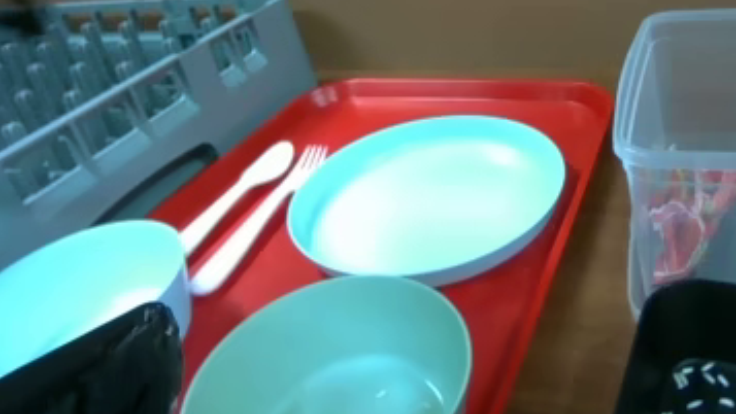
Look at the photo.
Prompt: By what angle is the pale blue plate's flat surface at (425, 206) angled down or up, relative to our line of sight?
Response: up by 55°

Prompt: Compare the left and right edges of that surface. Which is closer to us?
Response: right

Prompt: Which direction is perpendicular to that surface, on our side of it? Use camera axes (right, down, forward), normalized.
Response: x=-0.23, y=-0.80, z=-0.55

